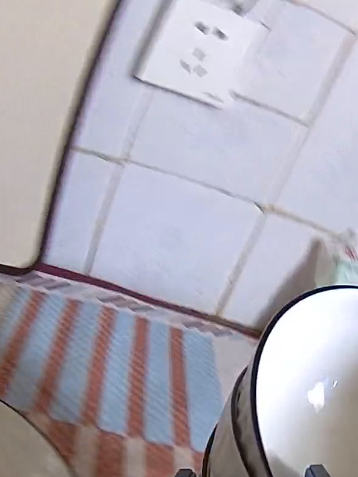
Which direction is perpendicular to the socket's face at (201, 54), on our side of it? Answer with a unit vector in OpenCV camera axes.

(0.04, 0.36, -0.93)

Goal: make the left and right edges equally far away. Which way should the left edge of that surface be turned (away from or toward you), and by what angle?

Turn it away from me by 4 deg.

